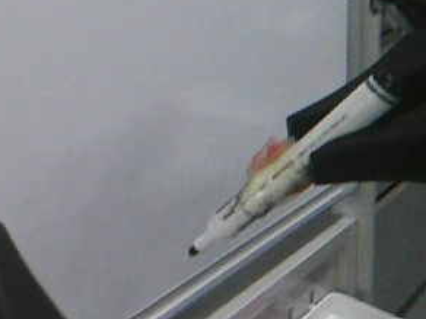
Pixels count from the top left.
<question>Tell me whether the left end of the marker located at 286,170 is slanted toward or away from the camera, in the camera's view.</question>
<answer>Away</answer>
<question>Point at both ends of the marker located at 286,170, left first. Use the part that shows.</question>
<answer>191,256 and 389,77</answer>
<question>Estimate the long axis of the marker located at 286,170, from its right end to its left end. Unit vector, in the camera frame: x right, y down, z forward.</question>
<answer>[-0.62, 0.66, 0.42]</answer>
